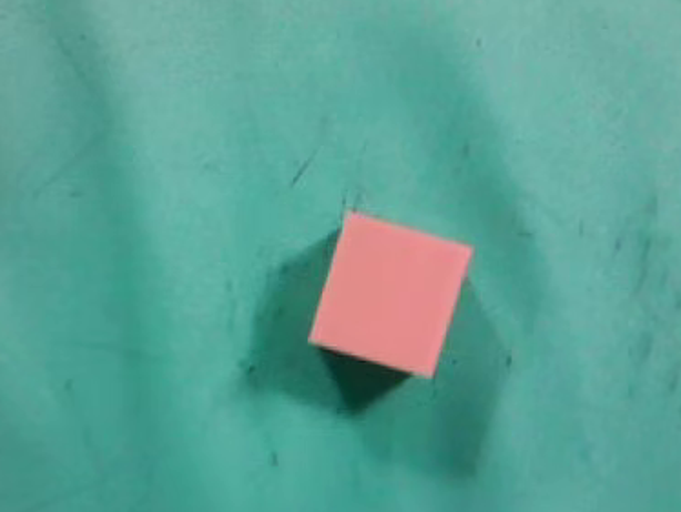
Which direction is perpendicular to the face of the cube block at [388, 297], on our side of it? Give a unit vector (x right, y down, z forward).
(0.02, -0.08, -1.00)

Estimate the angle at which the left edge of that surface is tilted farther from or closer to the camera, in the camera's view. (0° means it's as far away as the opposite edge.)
4° closer

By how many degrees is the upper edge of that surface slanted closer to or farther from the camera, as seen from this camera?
2° farther

